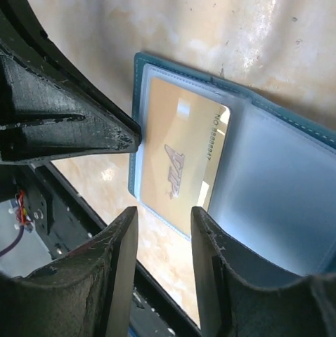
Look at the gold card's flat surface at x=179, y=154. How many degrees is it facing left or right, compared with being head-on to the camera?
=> Left by 45°.
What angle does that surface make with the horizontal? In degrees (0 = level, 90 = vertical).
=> 0°.
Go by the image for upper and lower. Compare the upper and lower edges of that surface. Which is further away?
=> Lower.
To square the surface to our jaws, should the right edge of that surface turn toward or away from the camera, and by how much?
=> Turn it away from the camera by 45°.
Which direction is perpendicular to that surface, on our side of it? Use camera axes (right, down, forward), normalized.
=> [-0.71, 0.29, -0.64]
